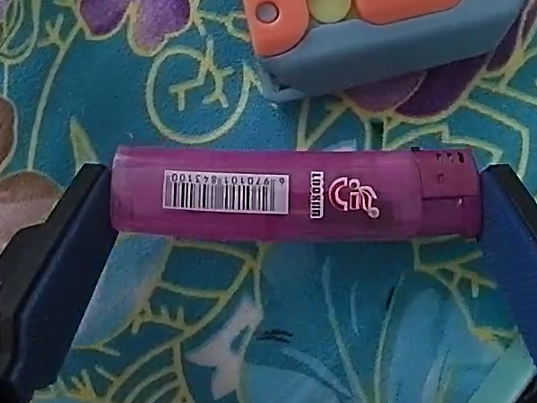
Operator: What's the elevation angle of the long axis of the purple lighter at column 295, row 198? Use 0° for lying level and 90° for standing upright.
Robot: 1 deg
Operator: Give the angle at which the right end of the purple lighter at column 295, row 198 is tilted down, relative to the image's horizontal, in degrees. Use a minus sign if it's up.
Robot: 1
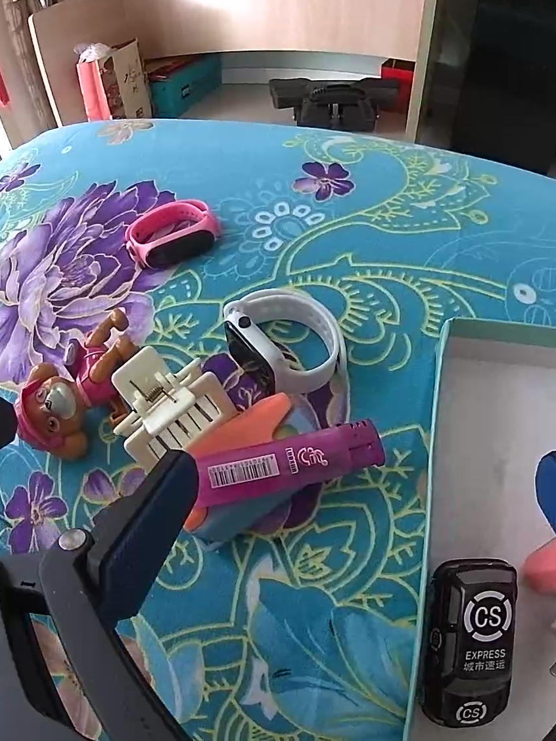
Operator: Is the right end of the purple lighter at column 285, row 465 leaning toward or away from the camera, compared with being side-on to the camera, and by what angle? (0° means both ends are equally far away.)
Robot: 3 deg away
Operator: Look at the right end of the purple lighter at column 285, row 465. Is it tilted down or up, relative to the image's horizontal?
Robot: up
